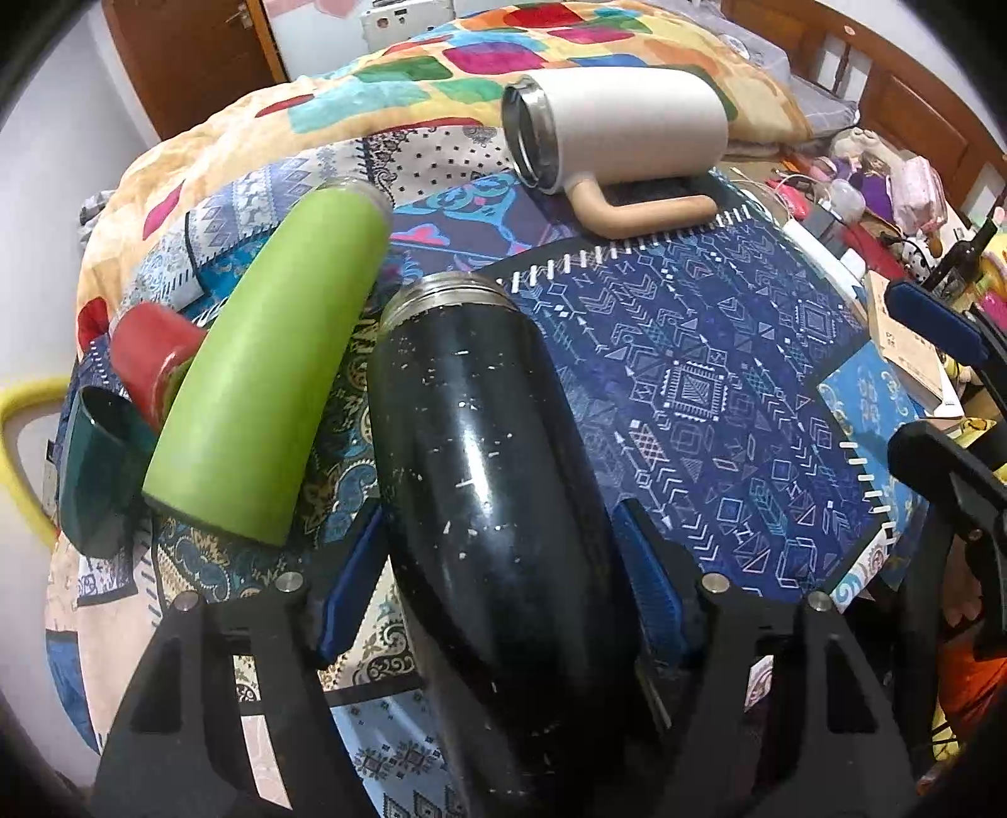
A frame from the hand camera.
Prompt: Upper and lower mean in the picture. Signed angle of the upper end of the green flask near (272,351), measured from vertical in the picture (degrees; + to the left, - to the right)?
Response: -25

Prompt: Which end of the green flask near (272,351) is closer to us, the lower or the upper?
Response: The lower end

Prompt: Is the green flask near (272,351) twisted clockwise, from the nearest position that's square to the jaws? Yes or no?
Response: Yes

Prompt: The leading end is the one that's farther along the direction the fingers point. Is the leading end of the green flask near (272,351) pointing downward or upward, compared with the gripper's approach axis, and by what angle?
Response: Upward by 49 degrees

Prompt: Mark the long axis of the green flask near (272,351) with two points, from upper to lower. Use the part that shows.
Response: (368,186) and (210,531)

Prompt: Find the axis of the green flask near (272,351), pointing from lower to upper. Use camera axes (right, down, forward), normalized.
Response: x=0.14, y=-0.89, z=0.43

